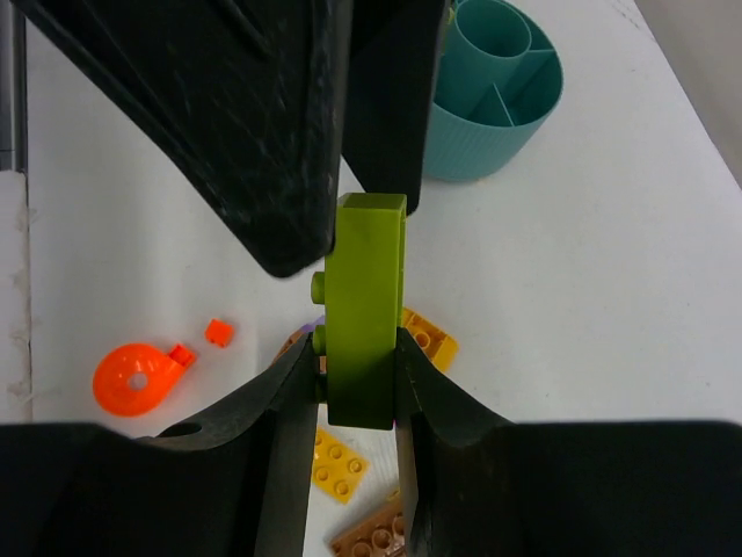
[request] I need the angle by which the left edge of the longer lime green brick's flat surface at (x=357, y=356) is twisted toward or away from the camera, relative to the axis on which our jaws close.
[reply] away from the camera by 7 degrees
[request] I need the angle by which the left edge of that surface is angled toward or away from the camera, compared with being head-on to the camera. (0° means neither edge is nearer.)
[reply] away from the camera by 10 degrees
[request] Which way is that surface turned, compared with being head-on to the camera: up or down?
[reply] down
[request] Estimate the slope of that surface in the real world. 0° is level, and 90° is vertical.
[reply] 46 degrees
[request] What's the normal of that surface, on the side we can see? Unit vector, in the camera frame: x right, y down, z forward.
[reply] x=-0.13, y=0.35, z=-0.93
